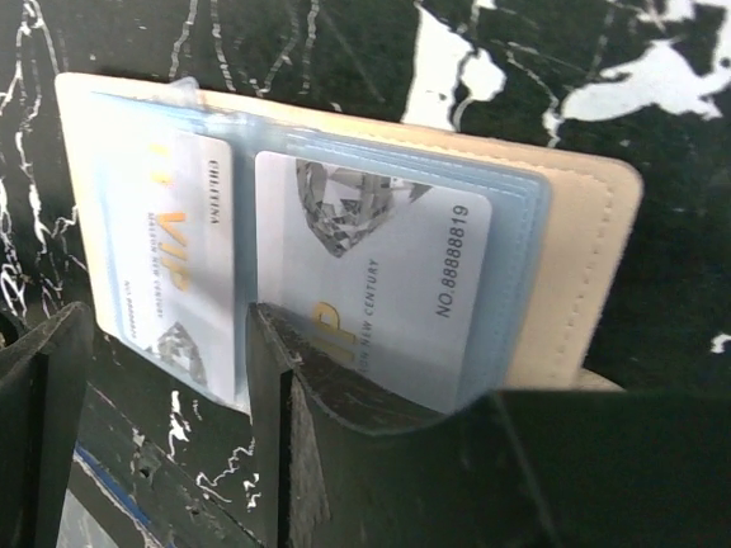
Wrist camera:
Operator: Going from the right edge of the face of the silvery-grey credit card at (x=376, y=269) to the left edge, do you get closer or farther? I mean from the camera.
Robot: Farther
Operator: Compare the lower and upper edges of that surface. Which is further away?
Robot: Lower
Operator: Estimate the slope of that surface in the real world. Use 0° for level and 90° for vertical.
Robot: 4 degrees
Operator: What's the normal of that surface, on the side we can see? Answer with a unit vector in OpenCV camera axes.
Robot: [-0.46, 0.35, -0.82]
